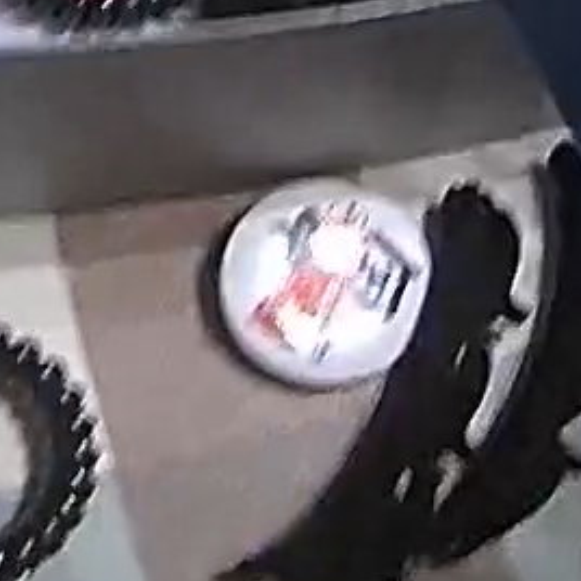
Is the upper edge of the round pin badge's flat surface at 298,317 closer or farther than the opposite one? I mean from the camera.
Farther
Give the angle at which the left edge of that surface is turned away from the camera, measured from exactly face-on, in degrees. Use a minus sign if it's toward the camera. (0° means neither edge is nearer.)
-21
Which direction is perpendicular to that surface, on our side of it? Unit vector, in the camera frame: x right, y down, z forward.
[0.34, -0.28, -0.90]
